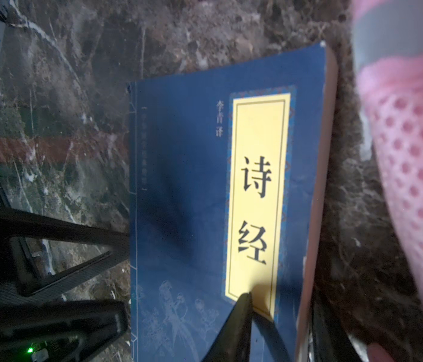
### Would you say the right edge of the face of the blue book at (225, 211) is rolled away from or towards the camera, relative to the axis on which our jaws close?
towards the camera

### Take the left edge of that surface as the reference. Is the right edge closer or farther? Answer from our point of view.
closer

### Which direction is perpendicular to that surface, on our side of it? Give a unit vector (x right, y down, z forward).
(-0.73, 0.04, -0.68)

